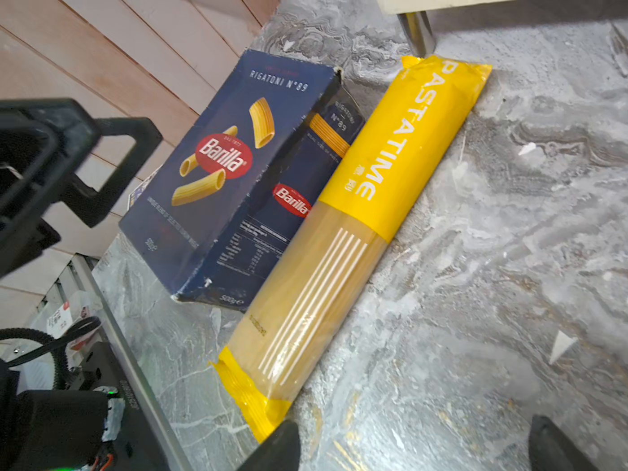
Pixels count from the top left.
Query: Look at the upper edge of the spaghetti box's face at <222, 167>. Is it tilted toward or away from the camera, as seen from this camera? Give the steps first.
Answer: Normal (right, down, forward): [-0.59, -0.45, -0.67]
Result: Away
